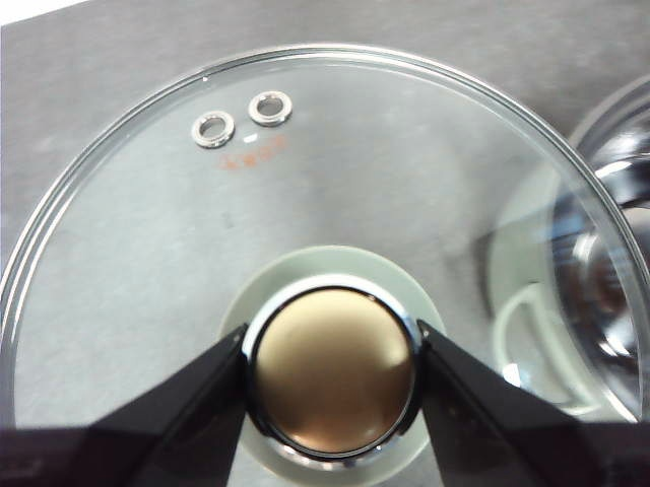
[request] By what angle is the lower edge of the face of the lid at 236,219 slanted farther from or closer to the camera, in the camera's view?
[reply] 19 degrees closer
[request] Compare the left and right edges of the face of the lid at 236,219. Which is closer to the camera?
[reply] right
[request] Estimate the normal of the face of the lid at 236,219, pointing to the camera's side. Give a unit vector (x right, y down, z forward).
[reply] x=-0.11, y=-0.26, z=-0.96
